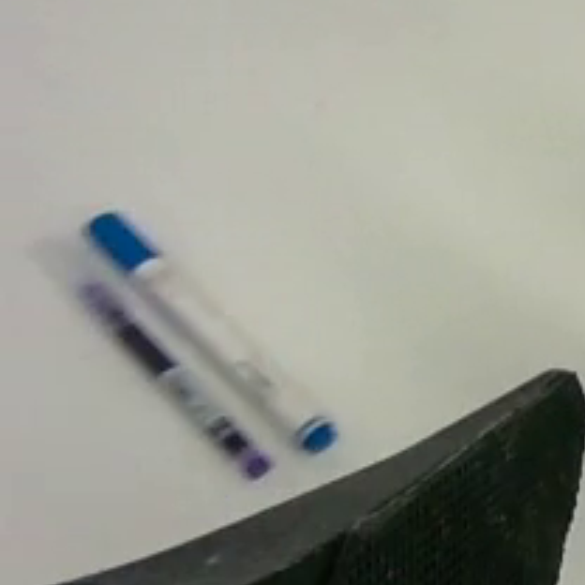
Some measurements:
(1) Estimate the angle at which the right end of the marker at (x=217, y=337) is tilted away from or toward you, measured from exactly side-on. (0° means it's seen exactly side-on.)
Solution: 27 degrees toward
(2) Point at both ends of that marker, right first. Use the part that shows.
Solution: (x=329, y=446) and (x=96, y=218)
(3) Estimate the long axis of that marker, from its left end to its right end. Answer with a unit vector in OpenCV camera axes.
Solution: [0.61, 0.66, -0.44]
